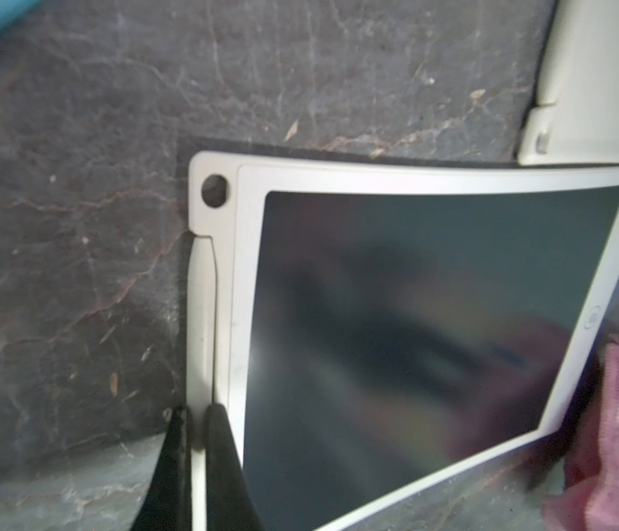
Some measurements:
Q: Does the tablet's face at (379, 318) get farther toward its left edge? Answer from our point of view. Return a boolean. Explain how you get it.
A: Normal (right, down, forward): [0.60, 0.29, -0.75]
Result: false
